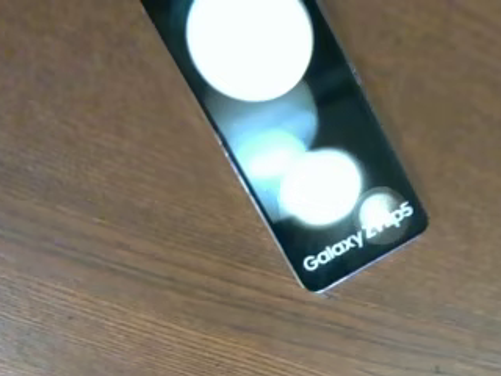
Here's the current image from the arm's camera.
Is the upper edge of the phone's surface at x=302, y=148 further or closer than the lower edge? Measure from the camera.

further

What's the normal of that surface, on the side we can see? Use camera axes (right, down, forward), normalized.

[-0.05, -0.08, -1.00]

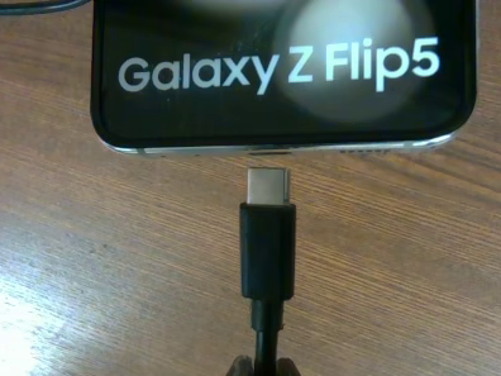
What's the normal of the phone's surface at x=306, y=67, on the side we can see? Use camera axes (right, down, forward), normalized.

[-0.22, -0.01, -0.98]

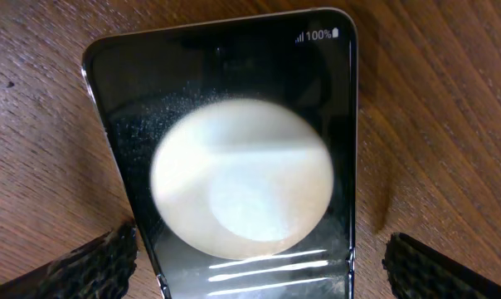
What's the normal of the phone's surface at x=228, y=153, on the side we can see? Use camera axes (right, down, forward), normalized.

[0.00, 0.35, -0.94]

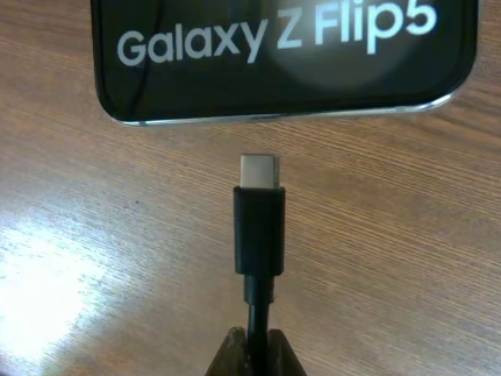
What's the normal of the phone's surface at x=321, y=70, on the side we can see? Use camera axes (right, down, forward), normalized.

[-0.19, 0.21, -0.96]

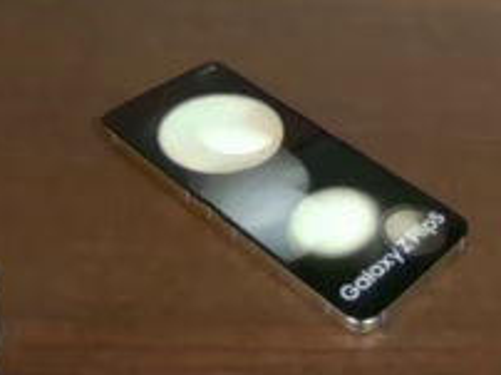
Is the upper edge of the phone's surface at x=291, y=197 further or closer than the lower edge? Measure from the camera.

further

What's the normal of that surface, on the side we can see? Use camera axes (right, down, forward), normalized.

[-0.04, -0.72, -0.69]

